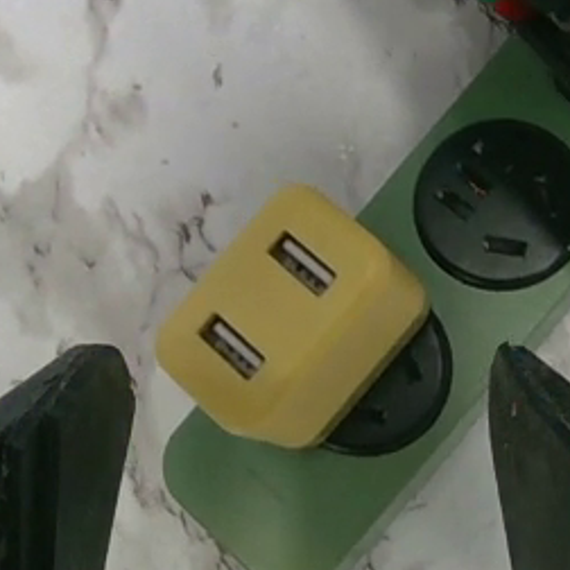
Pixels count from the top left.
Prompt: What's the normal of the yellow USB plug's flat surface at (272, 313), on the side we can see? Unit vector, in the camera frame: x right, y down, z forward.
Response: x=-0.15, y=-0.08, z=-0.98

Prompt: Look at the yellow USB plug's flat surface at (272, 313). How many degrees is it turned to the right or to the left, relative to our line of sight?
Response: Left by 10 degrees

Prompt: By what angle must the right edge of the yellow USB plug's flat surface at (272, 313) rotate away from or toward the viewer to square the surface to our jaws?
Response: Turn it away from the viewer by 5 degrees

